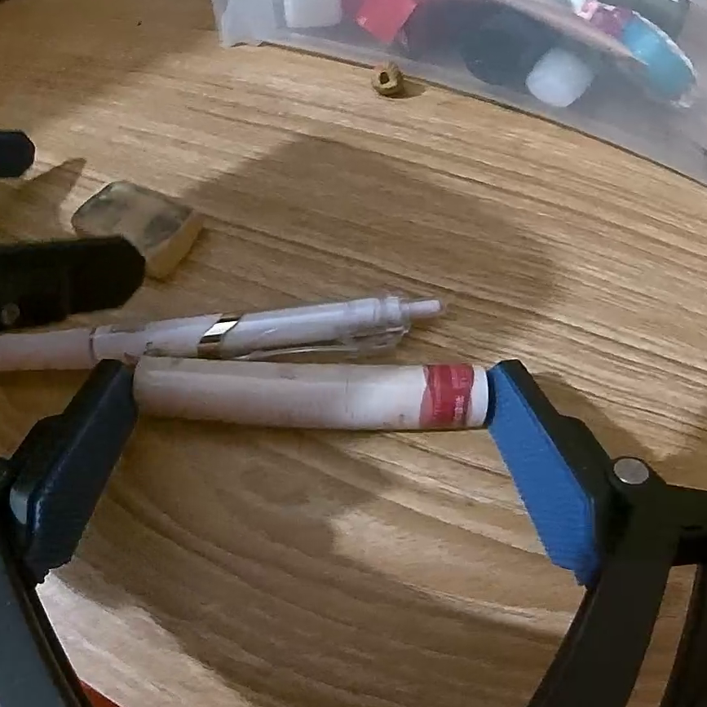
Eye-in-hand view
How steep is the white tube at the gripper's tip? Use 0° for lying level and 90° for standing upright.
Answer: 0°
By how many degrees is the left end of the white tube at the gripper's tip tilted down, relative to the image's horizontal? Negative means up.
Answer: -3
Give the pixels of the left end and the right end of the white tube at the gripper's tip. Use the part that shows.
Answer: (133, 383) and (488, 400)
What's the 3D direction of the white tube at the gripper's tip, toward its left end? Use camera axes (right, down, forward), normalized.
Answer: (-1.00, -0.03, 0.00)
